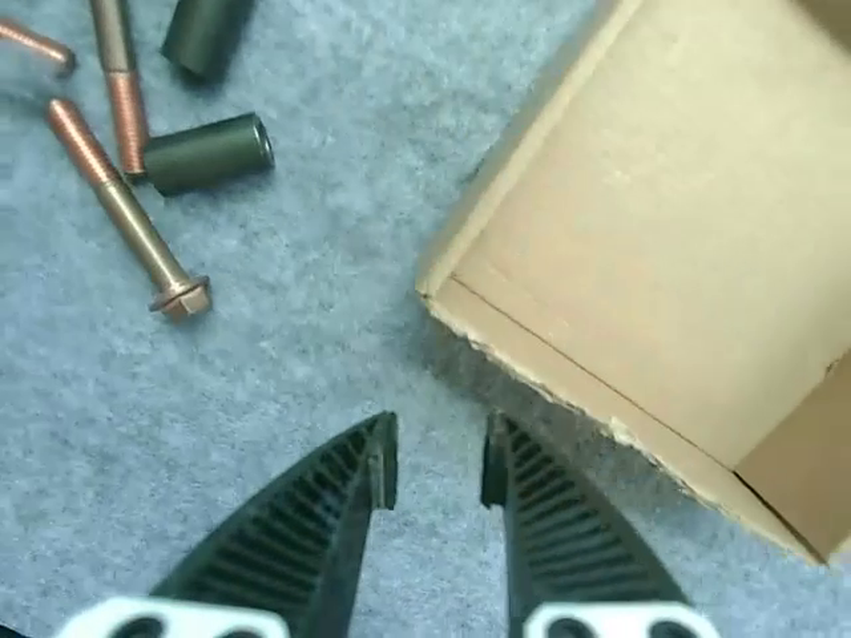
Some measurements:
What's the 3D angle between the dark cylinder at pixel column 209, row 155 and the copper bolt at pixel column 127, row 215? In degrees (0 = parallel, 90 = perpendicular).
76 degrees
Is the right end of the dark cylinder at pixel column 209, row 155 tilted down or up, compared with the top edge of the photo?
up
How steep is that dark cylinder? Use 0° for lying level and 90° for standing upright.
2 degrees
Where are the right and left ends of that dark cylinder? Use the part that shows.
column 268, row 138 and column 146, row 174
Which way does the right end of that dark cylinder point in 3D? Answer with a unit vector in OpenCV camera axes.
(0.96, -0.29, -0.02)
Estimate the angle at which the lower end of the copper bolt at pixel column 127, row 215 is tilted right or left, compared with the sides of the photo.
right by 33 degrees
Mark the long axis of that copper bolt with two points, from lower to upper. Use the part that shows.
column 195, row 316 and column 52, row 99
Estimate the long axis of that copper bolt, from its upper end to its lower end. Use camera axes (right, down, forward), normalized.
(0.51, 0.85, 0.13)
